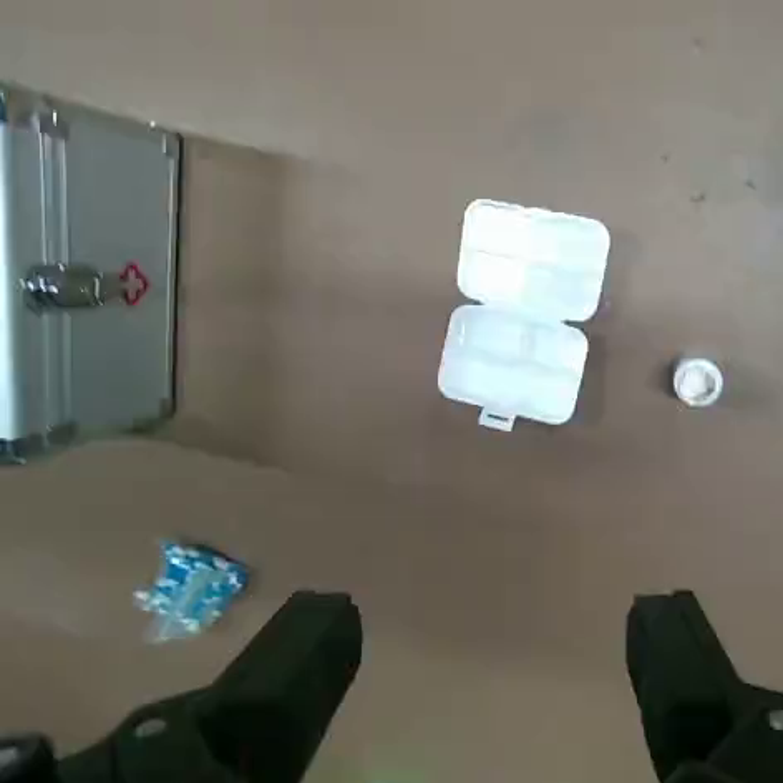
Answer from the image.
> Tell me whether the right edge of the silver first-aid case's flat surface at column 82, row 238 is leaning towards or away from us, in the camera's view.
Away.
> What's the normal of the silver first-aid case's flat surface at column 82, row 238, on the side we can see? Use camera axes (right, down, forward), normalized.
[0.91, 0.19, -0.36]
